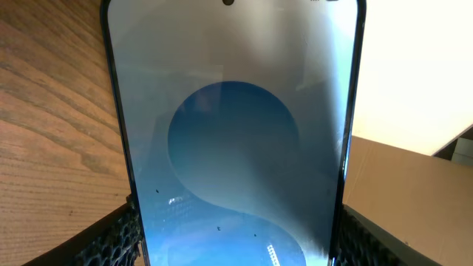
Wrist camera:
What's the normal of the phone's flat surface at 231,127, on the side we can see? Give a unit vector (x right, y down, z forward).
(-0.04, 0.28, -0.96)
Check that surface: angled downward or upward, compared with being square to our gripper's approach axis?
Up.
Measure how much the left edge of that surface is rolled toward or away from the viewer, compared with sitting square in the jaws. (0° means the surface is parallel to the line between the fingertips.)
Away by 2 degrees.
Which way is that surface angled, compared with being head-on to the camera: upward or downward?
Down.
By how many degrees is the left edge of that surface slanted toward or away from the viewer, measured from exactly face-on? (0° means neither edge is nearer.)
Away by 3 degrees.
